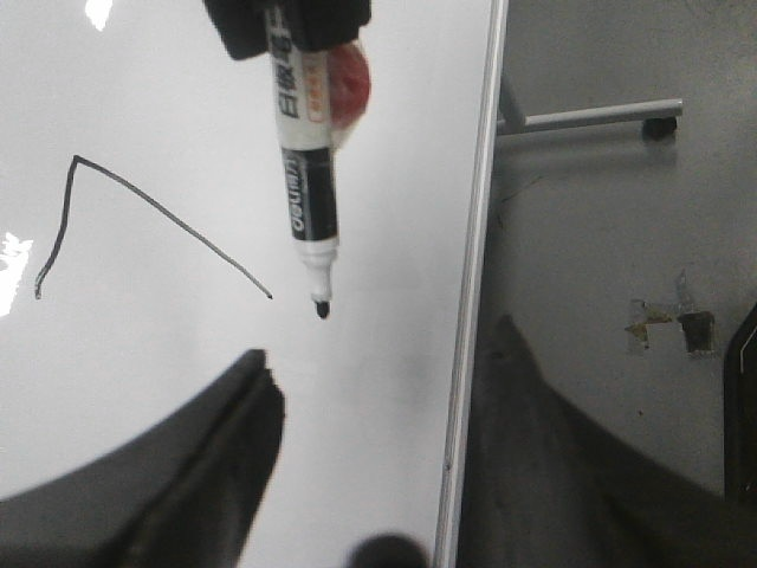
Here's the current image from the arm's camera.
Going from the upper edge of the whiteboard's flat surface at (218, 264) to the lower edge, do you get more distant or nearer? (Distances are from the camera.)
Nearer.
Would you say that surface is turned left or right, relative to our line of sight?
Right.
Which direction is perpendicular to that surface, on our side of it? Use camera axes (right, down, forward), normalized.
[0.48, -0.14, -0.87]
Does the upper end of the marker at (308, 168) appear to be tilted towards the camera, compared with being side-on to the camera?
Yes.
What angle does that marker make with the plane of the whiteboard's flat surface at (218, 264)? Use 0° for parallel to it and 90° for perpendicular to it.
30°.
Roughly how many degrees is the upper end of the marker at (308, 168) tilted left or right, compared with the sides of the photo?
Left by 7°.
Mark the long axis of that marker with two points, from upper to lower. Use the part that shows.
(289, 4) and (326, 317)
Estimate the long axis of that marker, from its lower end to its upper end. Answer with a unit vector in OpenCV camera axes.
[-0.06, -0.88, -0.47]
